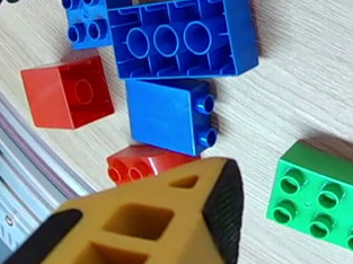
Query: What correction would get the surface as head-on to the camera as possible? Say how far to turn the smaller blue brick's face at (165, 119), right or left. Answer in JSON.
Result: {"turn": "right", "degrees": 39}
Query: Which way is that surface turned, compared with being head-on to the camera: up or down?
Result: Down.
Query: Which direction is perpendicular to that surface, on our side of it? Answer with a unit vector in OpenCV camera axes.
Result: x=-0.58, y=0.32, z=-0.75
